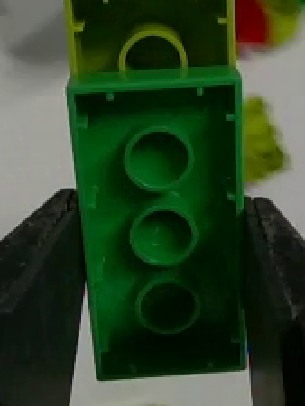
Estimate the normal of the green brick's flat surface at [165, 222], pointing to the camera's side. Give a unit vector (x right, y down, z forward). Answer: x=0.05, y=0.30, z=-0.95
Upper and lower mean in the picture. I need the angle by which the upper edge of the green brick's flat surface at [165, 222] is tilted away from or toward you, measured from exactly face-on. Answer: 19° toward
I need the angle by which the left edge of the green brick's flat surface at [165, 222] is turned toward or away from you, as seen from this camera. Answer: 4° toward
